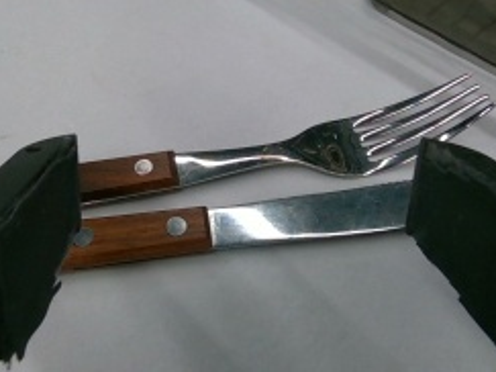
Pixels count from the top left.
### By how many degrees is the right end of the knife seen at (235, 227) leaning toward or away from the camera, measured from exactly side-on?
away by 13 degrees

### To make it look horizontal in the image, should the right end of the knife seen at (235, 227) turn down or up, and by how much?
turn it down by 6 degrees

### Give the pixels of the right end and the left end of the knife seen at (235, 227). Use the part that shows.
(416, 206) and (61, 246)

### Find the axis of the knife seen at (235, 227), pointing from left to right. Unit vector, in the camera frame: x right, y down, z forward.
[0.97, -0.10, 0.23]

